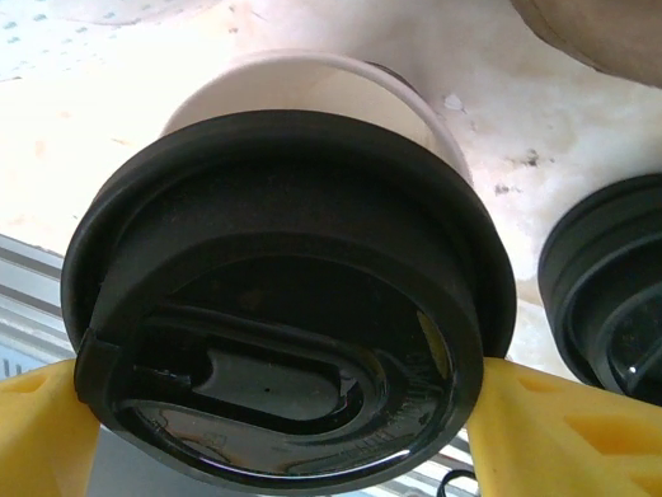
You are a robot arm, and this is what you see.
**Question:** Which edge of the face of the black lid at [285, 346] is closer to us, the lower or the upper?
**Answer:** Upper

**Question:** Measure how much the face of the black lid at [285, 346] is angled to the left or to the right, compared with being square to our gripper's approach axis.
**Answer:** Left by 2 degrees

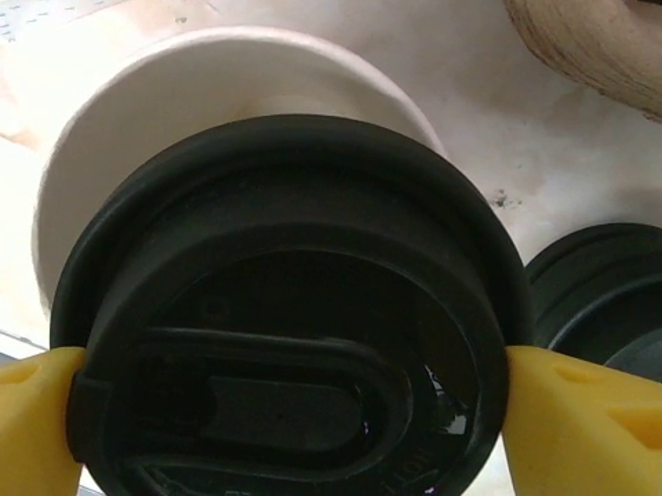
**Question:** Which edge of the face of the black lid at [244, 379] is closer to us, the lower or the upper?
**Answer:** Upper

